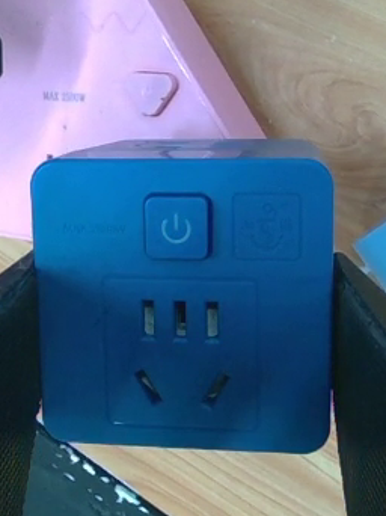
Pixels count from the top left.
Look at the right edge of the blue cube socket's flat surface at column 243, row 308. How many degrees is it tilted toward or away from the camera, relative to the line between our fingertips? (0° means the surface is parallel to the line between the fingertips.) 5° toward.
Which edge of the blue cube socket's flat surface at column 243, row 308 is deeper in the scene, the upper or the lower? Lower.
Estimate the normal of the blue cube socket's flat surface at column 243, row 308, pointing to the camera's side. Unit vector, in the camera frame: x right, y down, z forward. [-0.13, 0.20, -0.97]
